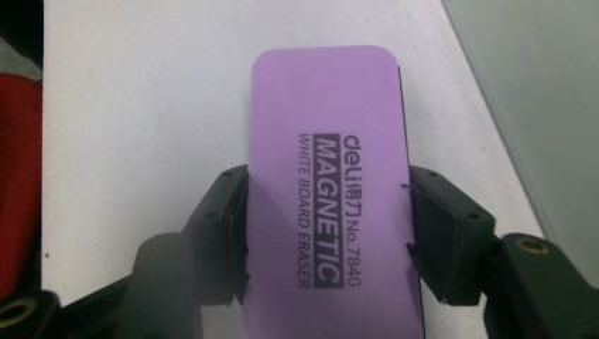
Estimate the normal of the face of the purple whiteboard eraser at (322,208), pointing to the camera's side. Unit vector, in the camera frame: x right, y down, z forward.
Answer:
x=-0.07, y=-0.24, z=-0.97
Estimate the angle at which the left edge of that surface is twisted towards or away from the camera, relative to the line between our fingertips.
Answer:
4° away from the camera
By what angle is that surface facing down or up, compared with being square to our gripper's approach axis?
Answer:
32° up
